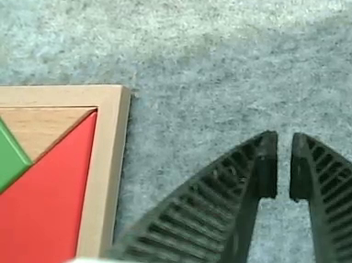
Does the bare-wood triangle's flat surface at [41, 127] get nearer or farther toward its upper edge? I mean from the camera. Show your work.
Normal (right, down, forward): [-0.36, -0.17, -0.92]
Result: Farther
